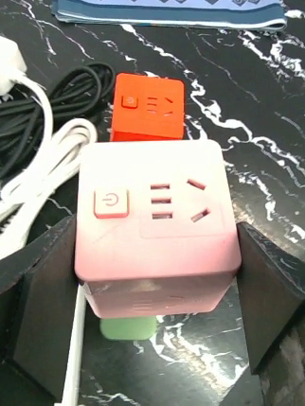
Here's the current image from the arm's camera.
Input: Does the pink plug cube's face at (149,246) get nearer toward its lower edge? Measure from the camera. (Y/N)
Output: Y
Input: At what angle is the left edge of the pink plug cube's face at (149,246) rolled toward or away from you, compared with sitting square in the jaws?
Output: toward me by 2°
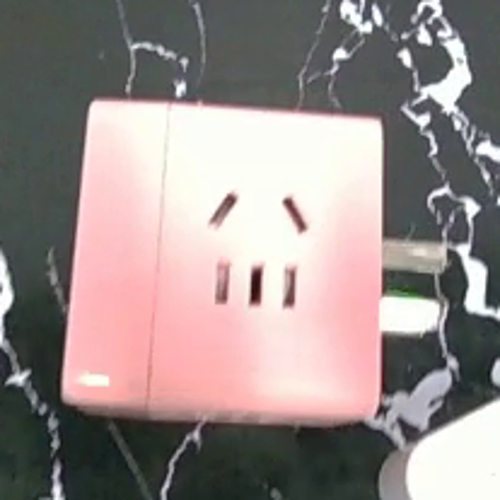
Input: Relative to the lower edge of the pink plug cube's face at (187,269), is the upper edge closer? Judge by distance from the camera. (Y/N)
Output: N
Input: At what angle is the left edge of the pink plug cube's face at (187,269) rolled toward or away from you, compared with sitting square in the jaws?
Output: toward me by 5°
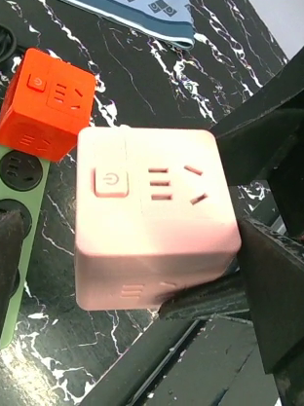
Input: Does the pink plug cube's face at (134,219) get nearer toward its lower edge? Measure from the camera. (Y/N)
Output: Y
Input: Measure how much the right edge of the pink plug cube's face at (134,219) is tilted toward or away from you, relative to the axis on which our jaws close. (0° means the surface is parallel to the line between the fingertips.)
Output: away from me by 7°
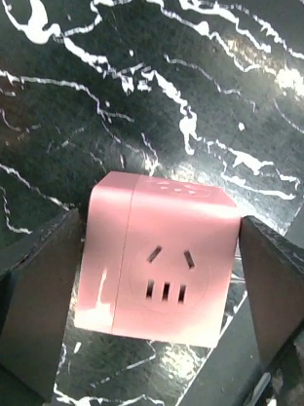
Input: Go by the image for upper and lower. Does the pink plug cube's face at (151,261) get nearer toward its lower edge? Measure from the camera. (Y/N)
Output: N
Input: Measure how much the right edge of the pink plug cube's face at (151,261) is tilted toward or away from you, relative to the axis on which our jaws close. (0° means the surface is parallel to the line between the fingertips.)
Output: away from me by 2°
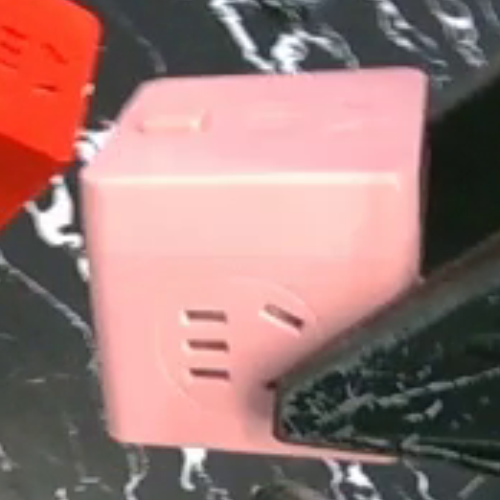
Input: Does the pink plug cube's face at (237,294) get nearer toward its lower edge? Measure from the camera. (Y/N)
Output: N
